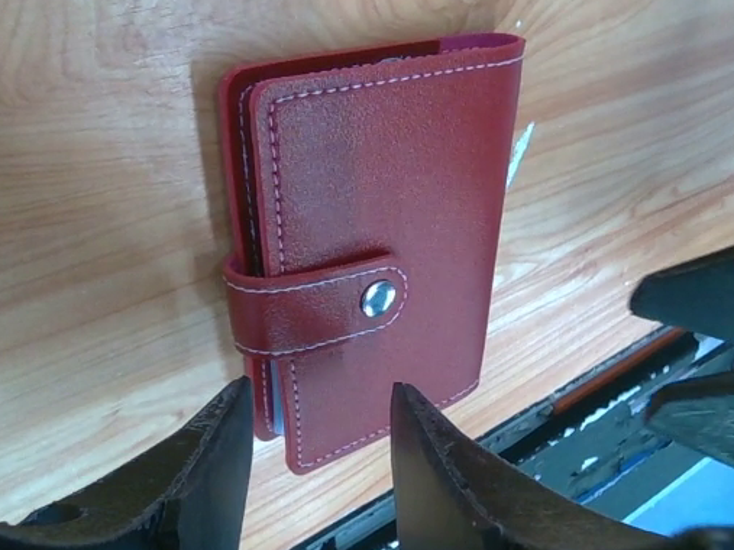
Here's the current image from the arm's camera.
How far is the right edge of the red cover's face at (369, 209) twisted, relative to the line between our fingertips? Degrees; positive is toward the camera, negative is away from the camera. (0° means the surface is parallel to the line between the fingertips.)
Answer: -31
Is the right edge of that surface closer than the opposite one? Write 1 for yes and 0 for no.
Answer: 0
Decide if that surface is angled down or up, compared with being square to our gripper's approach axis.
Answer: up
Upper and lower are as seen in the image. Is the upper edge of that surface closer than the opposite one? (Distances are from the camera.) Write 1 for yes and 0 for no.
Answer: 1
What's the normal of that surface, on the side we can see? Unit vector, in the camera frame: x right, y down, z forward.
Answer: x=0.56, y=0.39, z=-0.73
